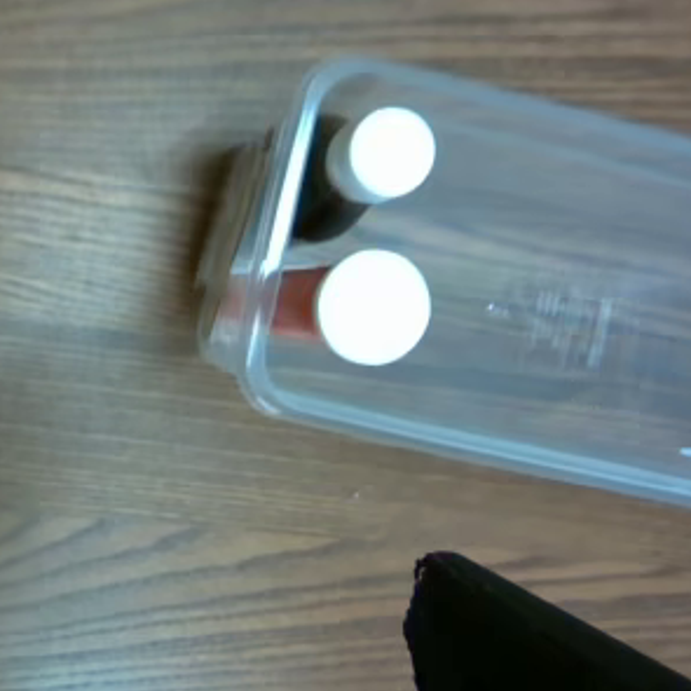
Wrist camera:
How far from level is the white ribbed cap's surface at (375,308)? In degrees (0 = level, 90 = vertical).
4 degrees
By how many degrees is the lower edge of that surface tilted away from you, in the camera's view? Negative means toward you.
2
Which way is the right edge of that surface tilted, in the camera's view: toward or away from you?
away from me
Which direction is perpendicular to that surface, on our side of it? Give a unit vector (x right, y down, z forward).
x=0.40, y=0.07, z=-0.91
